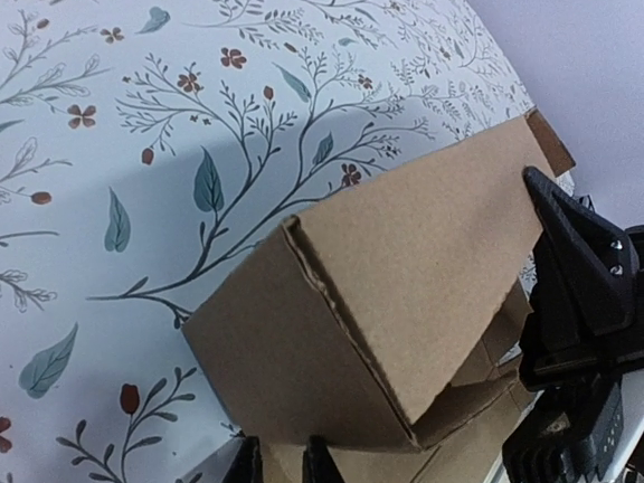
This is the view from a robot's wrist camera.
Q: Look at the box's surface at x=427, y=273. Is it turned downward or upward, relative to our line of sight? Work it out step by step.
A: Normal (right, down, forward): x=0.56, y=-0.34, z=-0.75
Result: up
